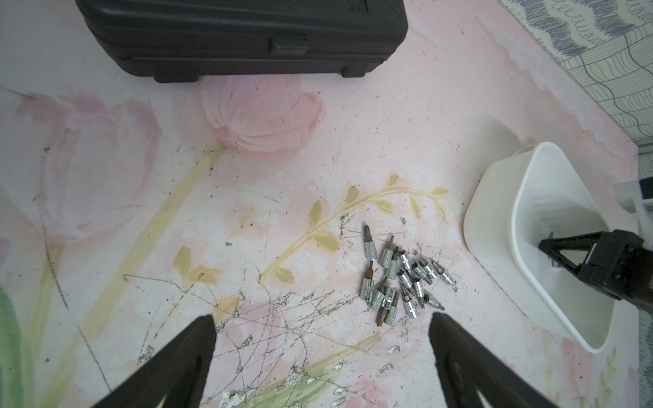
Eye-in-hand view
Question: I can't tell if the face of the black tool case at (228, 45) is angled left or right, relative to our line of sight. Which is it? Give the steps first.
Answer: Normal (right, down, forward): [0.27, 0.96, -0.05]
Result: Right

